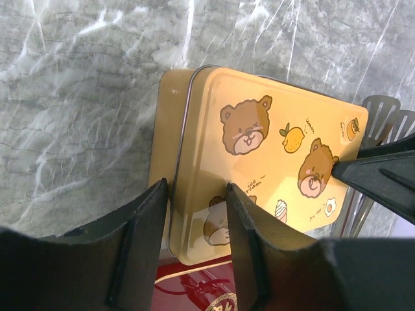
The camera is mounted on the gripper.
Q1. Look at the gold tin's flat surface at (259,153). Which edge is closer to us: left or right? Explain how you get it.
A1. Normal (right, down, forward): (0.57, 0.25, -0.78)
Result: Left

